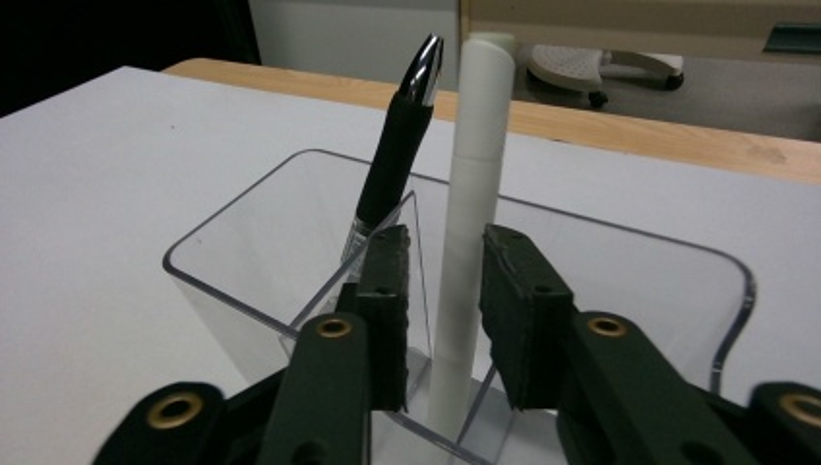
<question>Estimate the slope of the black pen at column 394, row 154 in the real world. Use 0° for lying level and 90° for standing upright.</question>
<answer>59 degrees</answer>
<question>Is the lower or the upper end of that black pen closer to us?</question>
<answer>The upper end</answer>
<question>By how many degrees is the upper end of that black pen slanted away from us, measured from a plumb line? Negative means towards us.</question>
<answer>12</answer>
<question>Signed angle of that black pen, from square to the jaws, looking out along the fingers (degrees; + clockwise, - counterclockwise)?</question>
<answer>22</answer>
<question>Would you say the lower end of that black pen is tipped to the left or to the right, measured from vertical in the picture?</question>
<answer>To the left</answer>
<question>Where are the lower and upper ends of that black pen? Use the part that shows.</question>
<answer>column 351, row 263 and column 440, row 37</answer>
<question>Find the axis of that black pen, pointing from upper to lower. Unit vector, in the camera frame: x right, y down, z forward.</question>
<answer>[-0.37, 0.83, 0.42]</answer>
